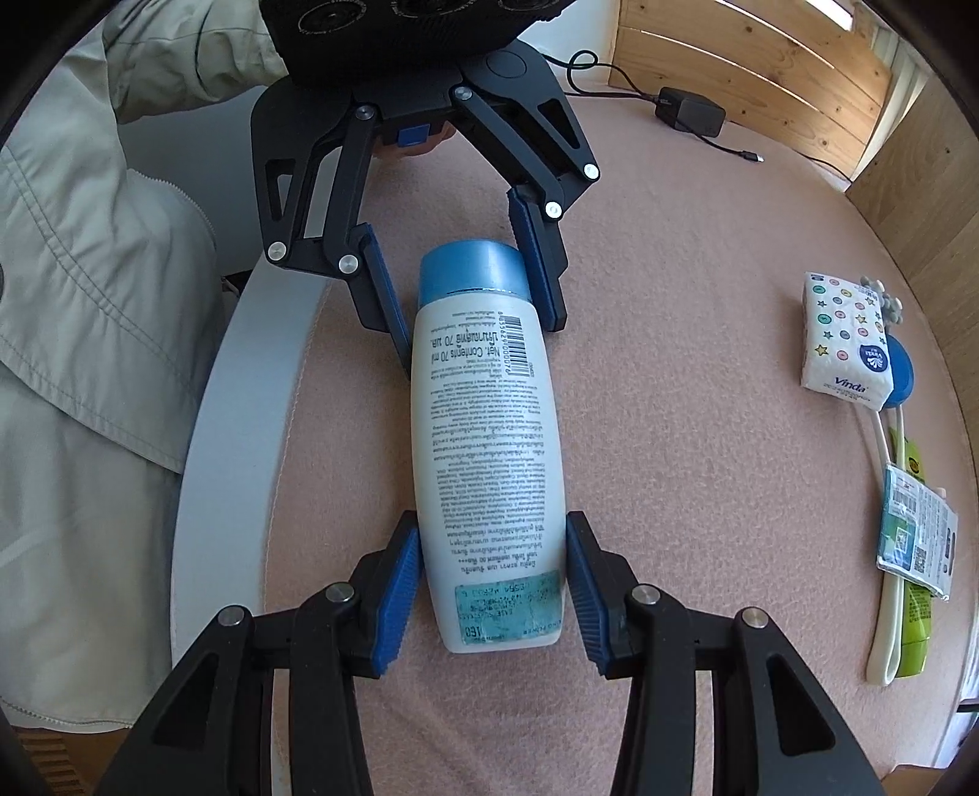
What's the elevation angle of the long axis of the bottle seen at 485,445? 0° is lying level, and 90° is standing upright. 8°.
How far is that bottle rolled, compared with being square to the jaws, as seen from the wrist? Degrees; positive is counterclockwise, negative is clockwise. 6
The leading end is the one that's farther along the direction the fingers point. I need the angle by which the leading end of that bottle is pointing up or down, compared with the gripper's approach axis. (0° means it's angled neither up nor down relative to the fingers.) 61° up.
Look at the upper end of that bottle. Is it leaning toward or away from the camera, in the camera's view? Away.
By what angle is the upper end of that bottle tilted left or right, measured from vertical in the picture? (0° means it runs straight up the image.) 5° left.
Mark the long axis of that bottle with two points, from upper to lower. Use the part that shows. 466,240 and 505,650
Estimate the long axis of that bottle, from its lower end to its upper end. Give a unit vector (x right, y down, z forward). (-0.09, -0.95, 0.31)
